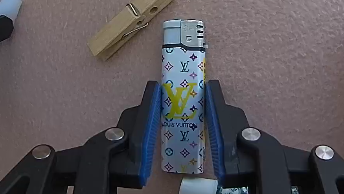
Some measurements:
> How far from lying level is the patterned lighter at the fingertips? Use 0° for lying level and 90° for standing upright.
2°.
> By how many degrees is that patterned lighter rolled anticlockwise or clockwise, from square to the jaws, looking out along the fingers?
1° clockwise.
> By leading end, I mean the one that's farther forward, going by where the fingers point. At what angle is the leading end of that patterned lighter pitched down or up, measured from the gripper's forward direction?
61° up.
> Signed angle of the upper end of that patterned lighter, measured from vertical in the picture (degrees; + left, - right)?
-1
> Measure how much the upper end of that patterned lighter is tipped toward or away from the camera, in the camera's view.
3° toward.
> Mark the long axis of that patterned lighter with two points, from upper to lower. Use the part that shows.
[185, 19] and [181, 174]
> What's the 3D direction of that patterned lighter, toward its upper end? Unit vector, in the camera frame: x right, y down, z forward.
[0.03, -1.00, -0.05]
